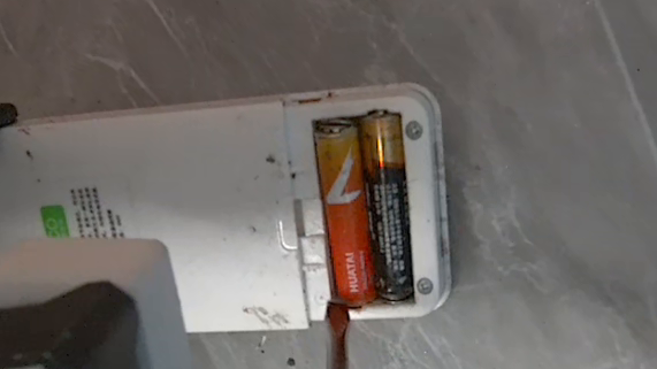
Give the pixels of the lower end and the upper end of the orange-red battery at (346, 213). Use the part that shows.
(358, 307) and (334, 118)
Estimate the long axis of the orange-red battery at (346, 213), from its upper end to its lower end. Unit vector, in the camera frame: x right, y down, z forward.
[0.14, 0.98, 0.11]
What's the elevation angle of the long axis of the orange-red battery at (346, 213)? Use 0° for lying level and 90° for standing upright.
19 degrees
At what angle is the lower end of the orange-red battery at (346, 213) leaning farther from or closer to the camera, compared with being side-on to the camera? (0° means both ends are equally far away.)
9 degrees farther
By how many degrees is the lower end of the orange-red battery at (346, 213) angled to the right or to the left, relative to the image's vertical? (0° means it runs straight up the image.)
7 degrees right
